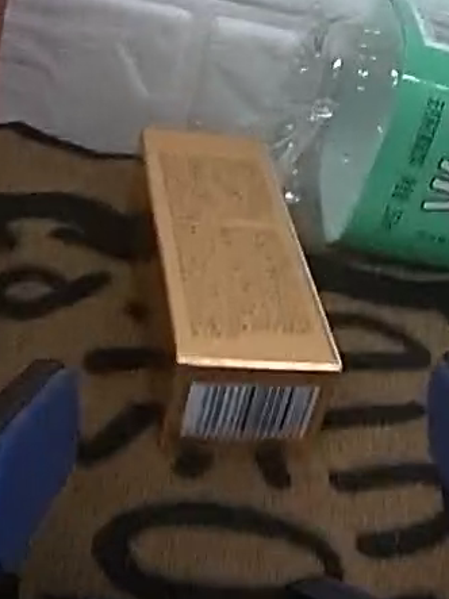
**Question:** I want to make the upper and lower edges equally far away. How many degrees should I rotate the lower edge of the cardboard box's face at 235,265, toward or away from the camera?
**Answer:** turn it away from the camera by 53 deg

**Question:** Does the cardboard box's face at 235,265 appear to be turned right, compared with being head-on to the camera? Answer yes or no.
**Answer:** yes

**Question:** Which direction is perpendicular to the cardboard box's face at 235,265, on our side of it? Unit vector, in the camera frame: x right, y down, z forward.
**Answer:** (0.22, -0.76, -0.61)

